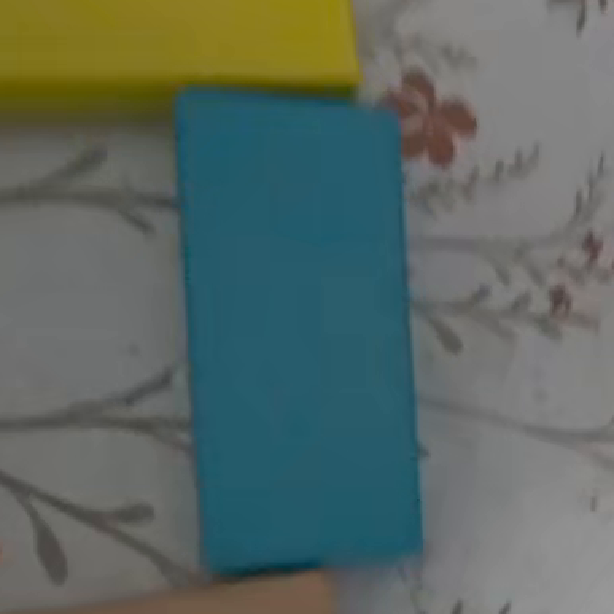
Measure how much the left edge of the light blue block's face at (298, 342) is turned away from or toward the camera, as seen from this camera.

Toward the camera by 6°.

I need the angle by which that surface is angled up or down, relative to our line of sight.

Up by 8°.

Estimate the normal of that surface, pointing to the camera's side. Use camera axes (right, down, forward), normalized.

[0.12, -0.17, -0.98]

